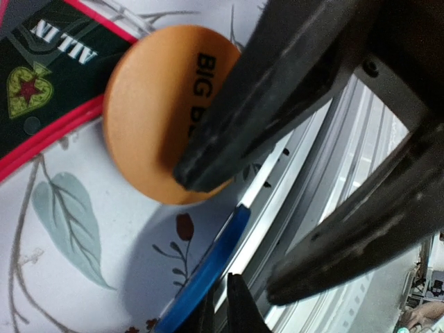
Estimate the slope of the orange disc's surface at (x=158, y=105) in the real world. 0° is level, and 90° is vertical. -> 14 degrees
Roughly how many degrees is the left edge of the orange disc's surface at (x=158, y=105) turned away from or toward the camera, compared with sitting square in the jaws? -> Toward by 39 degrees
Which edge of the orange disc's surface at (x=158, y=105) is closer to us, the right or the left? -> Left
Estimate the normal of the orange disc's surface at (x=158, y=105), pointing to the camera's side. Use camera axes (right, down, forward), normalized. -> x=0.63, y=0.22, z=-0.74
